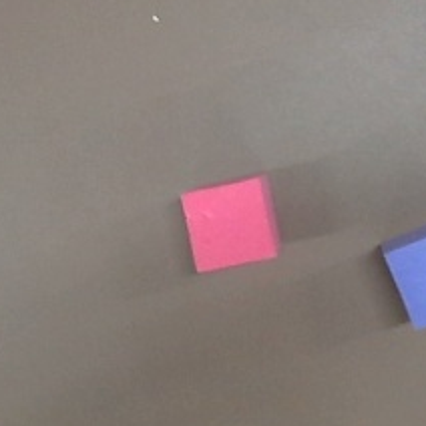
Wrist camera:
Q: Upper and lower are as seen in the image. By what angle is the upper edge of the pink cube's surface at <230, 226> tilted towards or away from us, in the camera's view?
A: Towards by 6 degrees.
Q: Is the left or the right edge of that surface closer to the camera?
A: Right.
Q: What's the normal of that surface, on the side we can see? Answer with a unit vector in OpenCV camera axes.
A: x=-0.16, y=0.08, z=-0.98
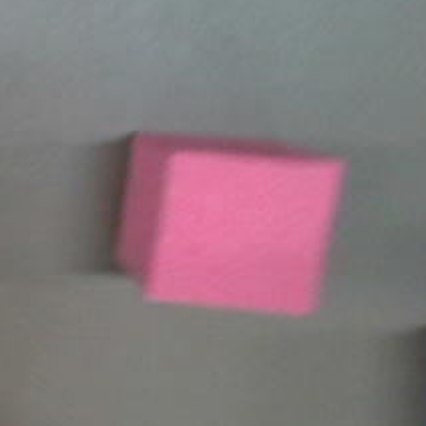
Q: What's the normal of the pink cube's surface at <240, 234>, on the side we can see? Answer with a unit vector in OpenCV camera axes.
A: x=0.29, y=0.20, z=-0.94
